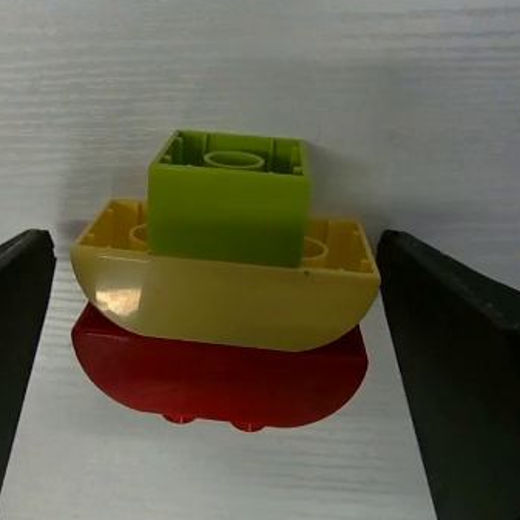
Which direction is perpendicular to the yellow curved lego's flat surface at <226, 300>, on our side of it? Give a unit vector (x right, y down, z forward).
[-0.06, 0.37, -0.93]

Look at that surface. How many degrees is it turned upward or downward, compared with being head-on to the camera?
25 degrees downward.

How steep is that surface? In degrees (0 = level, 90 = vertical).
3 degrees.

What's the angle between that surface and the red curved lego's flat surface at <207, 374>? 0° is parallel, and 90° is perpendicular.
6 degrees.

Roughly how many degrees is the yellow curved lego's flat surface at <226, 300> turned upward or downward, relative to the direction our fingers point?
37 degrees upward.

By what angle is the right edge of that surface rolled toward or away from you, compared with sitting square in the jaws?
7 degrees toward me.

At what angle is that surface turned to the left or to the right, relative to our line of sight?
7 degrees to the left.

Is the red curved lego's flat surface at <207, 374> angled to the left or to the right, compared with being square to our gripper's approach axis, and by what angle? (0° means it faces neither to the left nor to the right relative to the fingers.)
6 degrees to the left.

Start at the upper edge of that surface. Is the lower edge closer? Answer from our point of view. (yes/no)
No.

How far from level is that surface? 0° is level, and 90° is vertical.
3 degrees.

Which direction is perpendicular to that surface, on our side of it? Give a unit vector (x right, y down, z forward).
[-0.04, 0.46, -0.89]

